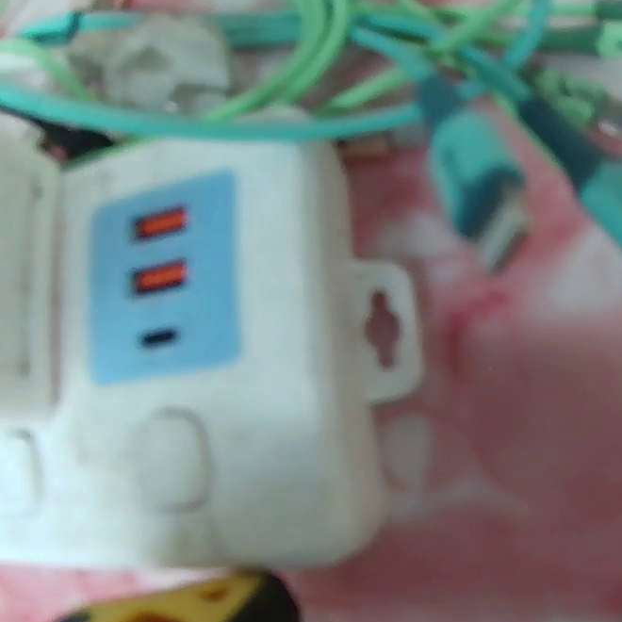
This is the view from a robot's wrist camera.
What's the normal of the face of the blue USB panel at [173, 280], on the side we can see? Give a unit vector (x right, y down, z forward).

[-0.27, -0.22, -0.94]

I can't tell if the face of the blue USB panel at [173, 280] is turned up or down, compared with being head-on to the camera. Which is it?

Up

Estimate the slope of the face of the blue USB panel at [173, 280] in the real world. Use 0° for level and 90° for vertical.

3°

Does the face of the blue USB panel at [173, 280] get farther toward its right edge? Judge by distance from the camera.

No

